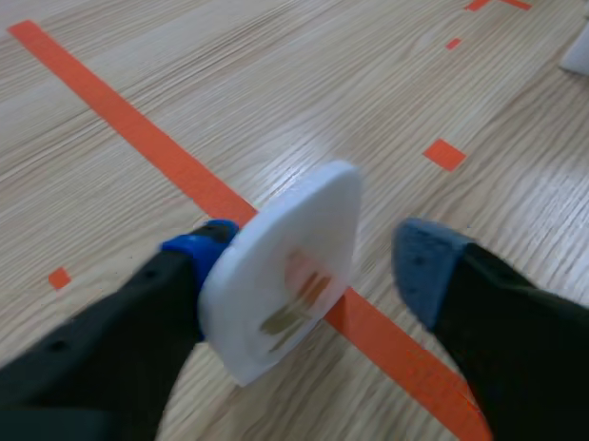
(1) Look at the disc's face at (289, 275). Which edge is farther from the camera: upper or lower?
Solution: The lower edge
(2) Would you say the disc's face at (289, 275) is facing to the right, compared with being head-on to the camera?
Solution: Yes
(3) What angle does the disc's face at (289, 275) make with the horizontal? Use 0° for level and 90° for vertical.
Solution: 83°
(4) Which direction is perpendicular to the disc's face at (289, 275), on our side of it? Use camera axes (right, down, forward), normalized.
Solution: [0.71, 0.52, -0.48]
